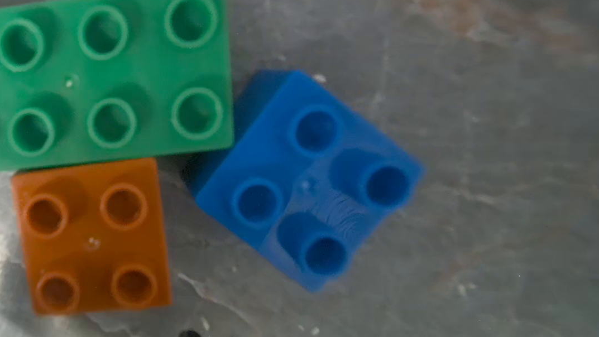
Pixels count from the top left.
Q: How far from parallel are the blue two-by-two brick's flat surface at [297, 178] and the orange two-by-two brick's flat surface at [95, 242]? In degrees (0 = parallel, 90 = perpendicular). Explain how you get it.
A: Normal (right, down, forward): x=0.37, y=0.24, z=-0.90
Other normal: x=0.43, y=0.20, z=-0.88
Result: 4 degrees
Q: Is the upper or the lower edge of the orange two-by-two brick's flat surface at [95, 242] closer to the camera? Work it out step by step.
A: Normal (right, down, forward): x=0.43, y=0.20, z=-0.88
Result: upper
